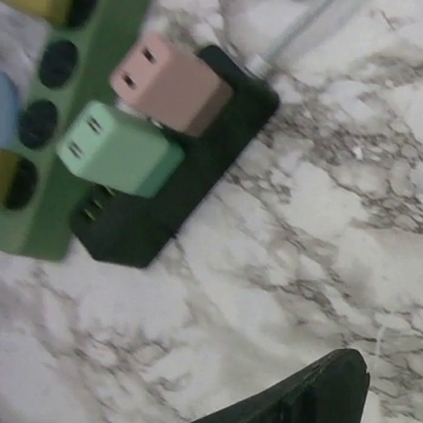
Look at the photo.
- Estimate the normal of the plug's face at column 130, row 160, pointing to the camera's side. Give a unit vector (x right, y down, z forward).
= (0.43, 0.59, -0.69)
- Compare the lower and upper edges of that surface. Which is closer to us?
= upper
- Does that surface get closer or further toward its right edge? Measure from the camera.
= further
